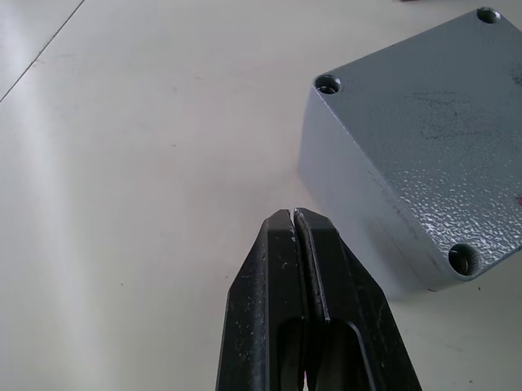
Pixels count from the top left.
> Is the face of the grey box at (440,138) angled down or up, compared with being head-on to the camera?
Up
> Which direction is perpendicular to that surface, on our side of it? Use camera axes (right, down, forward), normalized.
[-0.01, -0.40, -0.92]
